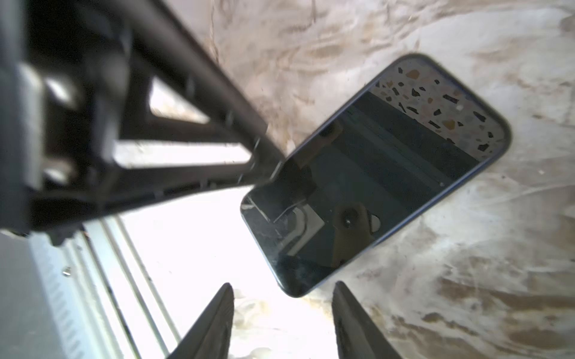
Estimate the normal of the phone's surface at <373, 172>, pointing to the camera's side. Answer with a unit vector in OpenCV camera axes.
[-0.32, -0.14, -0.94]

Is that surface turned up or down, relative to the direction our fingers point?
Up.

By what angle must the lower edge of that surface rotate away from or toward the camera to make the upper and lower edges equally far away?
Turn it 10 degrees away from the camera.

